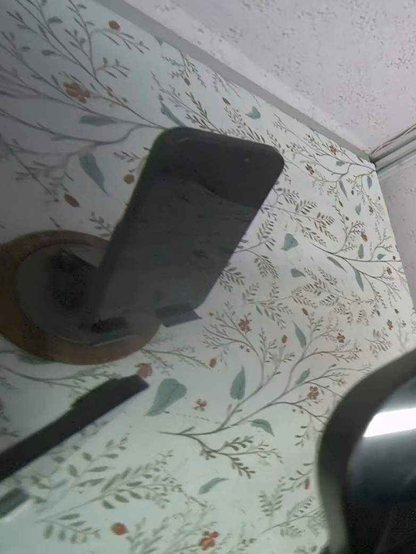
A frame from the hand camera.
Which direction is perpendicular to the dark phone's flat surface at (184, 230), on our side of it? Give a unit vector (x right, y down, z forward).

x=0.50, y=0.73, z=-0.46

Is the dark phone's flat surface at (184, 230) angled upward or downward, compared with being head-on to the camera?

Downward

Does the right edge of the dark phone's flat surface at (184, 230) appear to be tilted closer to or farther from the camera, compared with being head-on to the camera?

Farther from the camera

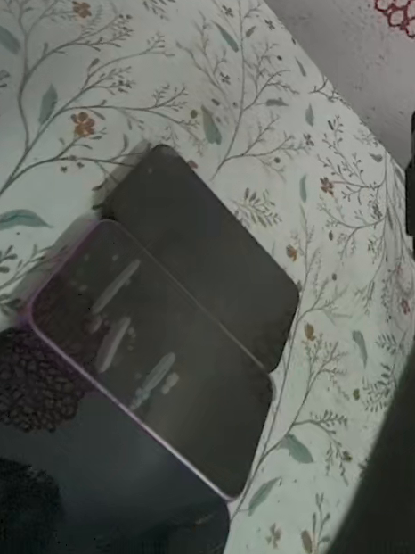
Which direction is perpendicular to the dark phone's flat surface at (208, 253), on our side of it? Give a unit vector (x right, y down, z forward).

x=0.66, y=-0.39, z=-0.65

